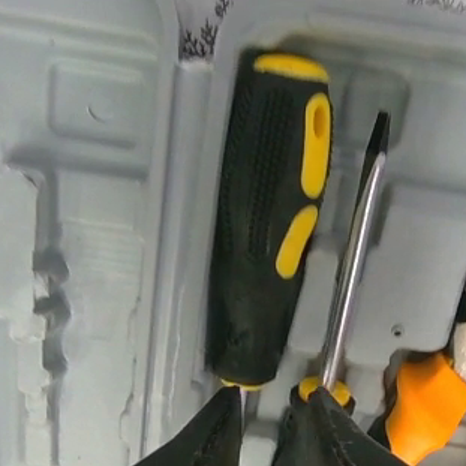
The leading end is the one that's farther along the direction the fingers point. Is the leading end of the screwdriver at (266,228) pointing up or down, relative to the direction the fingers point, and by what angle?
68 degrees up.
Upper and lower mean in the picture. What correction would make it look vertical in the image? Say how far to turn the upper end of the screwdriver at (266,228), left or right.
Turn it 10 degrees left.
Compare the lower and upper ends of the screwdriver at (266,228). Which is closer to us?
The upper end.
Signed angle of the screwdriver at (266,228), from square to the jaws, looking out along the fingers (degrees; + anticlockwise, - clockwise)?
-11
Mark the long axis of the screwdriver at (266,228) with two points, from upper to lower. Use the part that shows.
(297,55) and (239,388)
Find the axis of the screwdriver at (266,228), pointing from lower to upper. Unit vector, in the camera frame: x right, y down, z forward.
[0.14, -0.94, -0.32]
